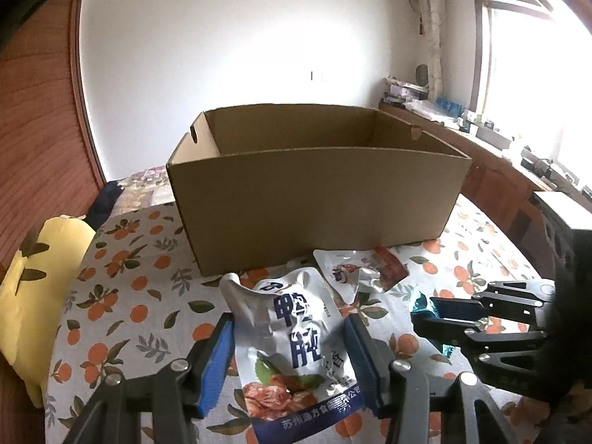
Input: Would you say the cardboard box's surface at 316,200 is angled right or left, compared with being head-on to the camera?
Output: right
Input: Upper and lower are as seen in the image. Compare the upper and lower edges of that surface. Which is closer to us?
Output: upper
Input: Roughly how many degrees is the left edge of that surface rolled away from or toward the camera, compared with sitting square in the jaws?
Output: 13° toward
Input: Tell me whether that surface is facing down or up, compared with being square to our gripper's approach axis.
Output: down
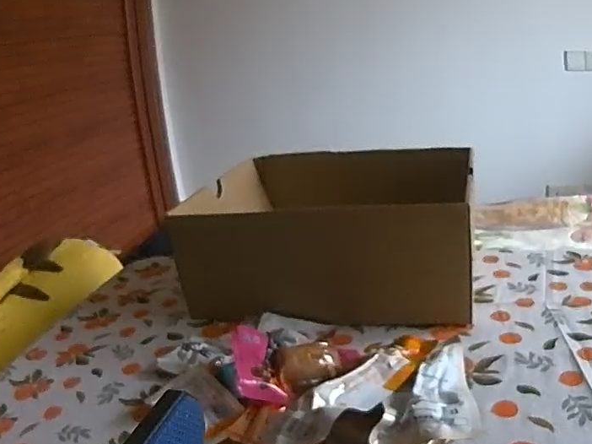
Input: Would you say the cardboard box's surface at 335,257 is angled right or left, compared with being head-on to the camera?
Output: left
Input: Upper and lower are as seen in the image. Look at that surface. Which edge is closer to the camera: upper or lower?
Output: upper
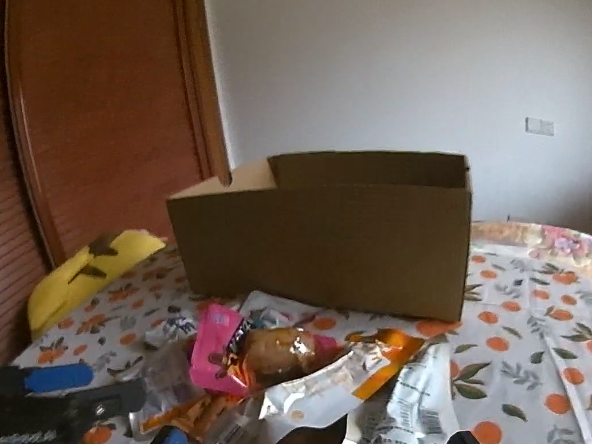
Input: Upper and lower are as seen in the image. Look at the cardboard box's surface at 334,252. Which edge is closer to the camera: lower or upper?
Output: upper
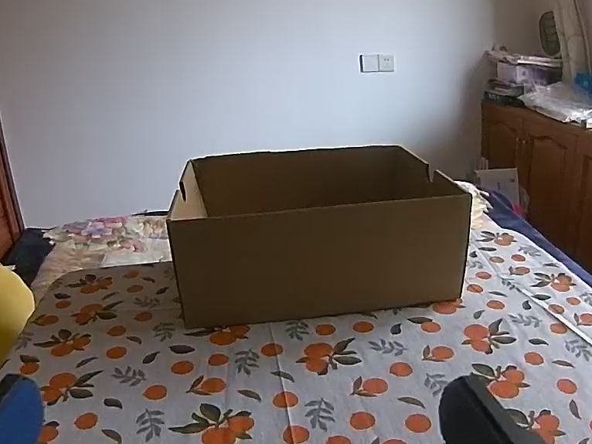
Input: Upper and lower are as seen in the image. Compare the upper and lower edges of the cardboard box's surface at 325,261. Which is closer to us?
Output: upper
